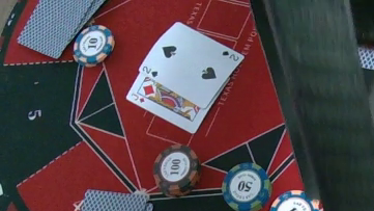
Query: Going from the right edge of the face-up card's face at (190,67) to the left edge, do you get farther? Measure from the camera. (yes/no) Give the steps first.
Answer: Normal (right, down, forward): x=-0.44, y=-0.49, z=-0.75
Result: yes
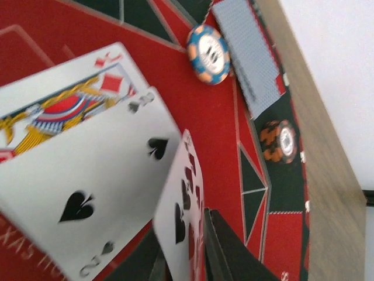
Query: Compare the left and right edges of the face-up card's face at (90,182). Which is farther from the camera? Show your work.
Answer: Normal (right, down, forward): x=0.67, y=-0.10, z=-0.74
Result: the right edge
